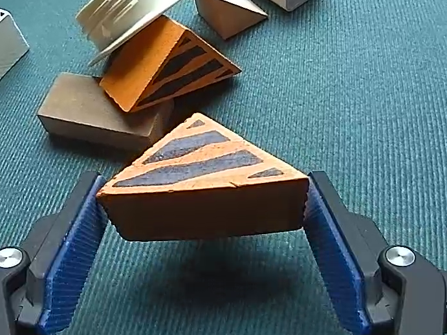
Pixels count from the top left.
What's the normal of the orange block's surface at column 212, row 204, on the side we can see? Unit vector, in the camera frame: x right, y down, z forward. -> x=0.03, y=0.67, z=-0.74
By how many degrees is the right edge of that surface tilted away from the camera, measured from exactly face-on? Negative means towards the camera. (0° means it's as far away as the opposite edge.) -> 0
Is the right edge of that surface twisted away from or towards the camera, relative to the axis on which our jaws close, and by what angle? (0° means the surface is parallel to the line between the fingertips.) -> 0 degrees
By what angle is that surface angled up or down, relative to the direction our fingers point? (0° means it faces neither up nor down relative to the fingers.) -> 14 degrees down
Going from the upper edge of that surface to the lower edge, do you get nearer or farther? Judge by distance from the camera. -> Farther
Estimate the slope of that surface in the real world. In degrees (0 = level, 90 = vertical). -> 71 degrees
